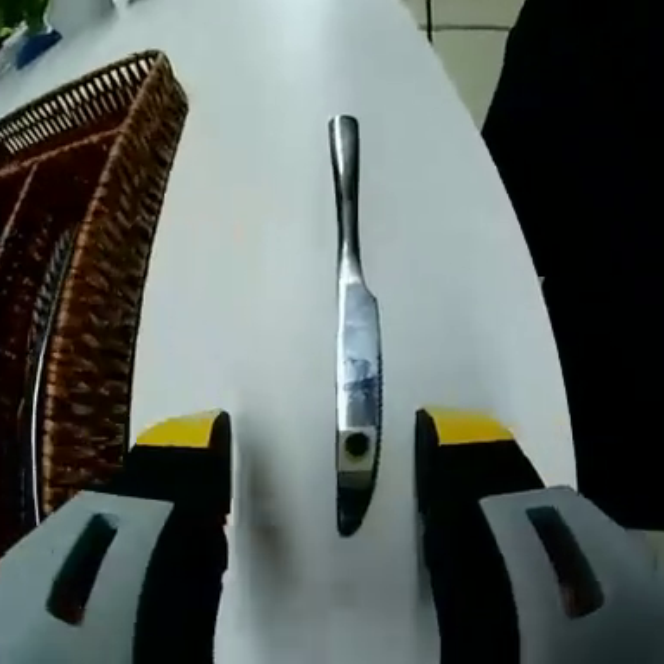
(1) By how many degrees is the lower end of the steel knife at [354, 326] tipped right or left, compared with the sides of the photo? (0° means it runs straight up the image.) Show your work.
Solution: Ends: lower [359, 535]; upper [340, 115]
Result: 3 deg right
